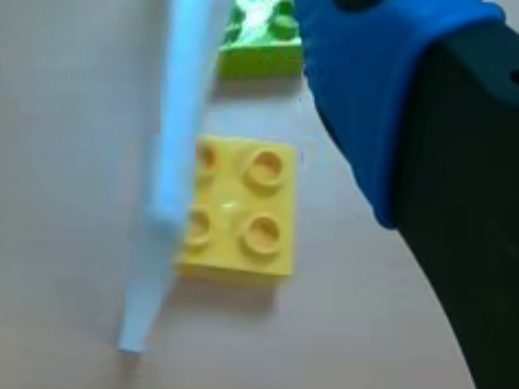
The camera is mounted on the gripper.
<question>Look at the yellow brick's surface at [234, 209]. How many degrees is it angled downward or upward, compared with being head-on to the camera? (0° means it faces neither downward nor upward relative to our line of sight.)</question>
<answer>7° up</answer>
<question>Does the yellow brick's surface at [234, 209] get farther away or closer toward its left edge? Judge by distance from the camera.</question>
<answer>Closer</answer>
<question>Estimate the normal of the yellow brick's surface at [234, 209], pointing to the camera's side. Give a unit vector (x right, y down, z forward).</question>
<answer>x=0.23, y=-0.14, z=-0.96</answer>
